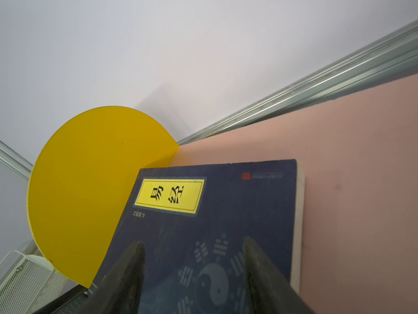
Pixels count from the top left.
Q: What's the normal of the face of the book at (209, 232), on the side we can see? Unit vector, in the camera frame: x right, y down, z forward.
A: [-0.54, -0.51, -0.67]
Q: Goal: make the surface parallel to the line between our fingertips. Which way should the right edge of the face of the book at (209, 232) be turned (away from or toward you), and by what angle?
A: Turn it 37 deg away from me.
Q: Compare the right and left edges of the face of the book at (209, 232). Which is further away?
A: Left.
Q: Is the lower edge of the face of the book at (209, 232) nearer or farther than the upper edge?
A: Nearer.
